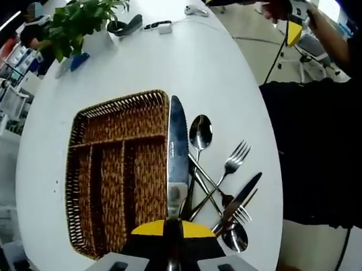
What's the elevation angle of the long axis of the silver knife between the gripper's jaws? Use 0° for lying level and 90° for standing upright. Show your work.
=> Ends: upper (177, 95); lower (178, 217)
Axis, lower to upper (right, down, forward): x=-0.02, y=-0.95, z=0.31
Up: x=-0.14, y=-0.34, z=-0.93
Result: 2°.
